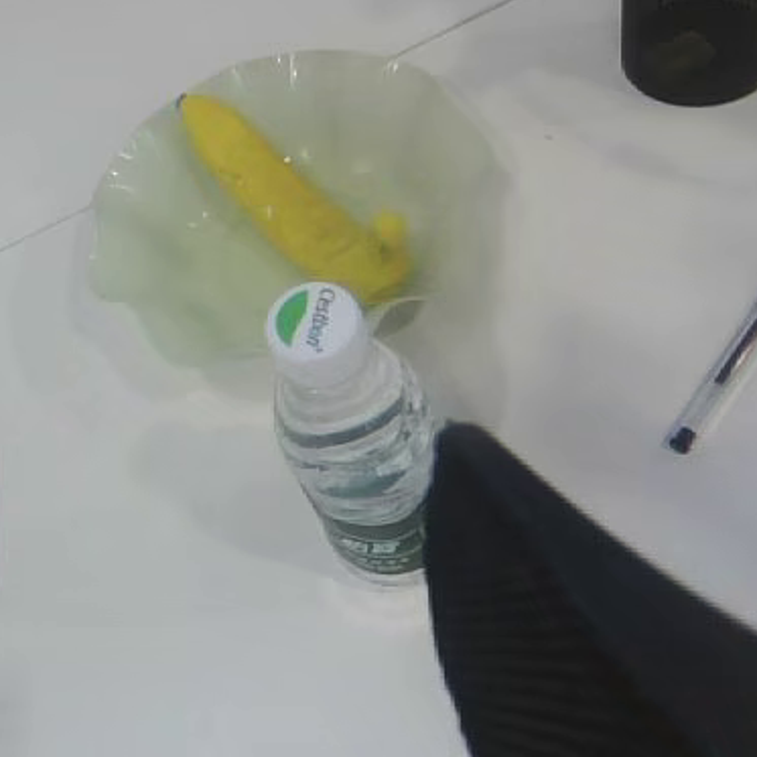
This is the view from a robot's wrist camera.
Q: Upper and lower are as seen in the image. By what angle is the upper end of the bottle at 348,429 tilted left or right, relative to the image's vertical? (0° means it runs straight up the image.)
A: left by 17°
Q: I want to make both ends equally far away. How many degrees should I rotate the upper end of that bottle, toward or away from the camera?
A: turn it away from the camera by 51°
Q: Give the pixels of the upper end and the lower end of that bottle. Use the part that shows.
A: 305,284 and 395,585
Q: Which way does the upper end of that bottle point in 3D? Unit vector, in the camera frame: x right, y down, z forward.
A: (-0.16, -0.66, -0.74)
